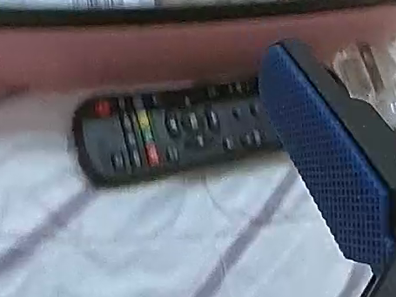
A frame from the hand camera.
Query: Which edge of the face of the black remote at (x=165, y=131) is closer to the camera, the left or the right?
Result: left
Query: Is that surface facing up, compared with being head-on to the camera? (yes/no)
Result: yes
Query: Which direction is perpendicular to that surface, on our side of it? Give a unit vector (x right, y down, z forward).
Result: [0.35, -0.38, -0.85]
